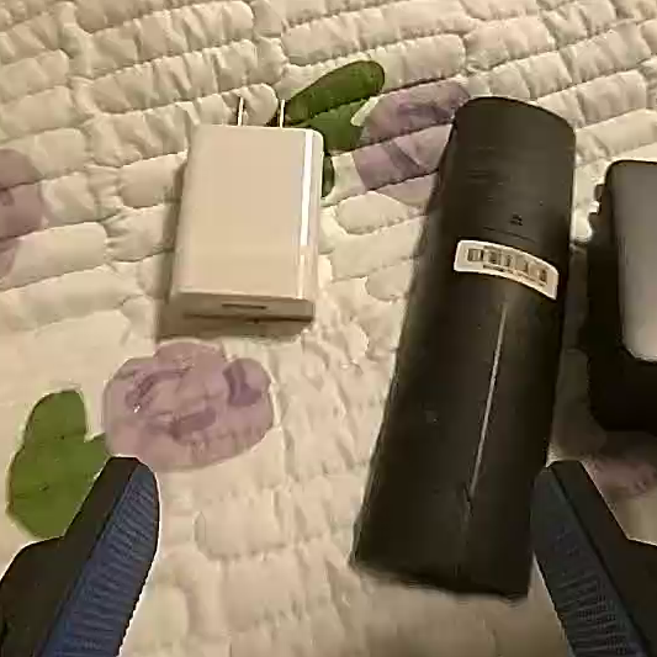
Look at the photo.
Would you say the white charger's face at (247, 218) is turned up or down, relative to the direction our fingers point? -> up
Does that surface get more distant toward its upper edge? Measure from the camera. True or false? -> true
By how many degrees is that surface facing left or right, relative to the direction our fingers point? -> right by 3 degrees
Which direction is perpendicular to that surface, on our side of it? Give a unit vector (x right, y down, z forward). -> x=0.05, y=-0.27, z=-0.96
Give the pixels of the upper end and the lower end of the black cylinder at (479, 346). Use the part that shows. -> (516, 99) and (431, 591)
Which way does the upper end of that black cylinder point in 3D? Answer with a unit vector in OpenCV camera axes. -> x=0.24, y=-0.87, z=0.43
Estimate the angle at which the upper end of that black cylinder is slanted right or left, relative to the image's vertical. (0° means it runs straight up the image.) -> right by 10 degrees
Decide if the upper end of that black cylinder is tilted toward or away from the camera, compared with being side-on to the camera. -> away from the camera
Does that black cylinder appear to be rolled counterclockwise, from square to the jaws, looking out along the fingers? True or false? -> false
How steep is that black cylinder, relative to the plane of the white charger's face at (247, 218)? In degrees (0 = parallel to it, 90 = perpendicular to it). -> 10 degrees
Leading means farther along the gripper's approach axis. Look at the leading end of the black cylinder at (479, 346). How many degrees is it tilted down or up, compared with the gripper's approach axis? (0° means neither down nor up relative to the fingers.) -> up by 44 degrees
